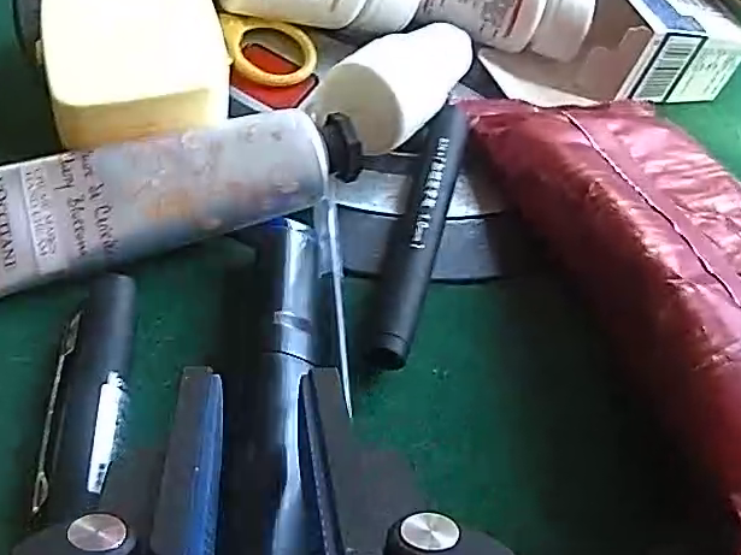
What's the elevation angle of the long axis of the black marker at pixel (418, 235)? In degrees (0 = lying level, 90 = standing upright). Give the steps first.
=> Ends: lower (378, 367); upper (455, 103)
Axis, upper to lower (right, down, forward): (-0.27, 0.80, -0.54)
Up: (0.30, -0.53, -0.79)
Result: 4 deg
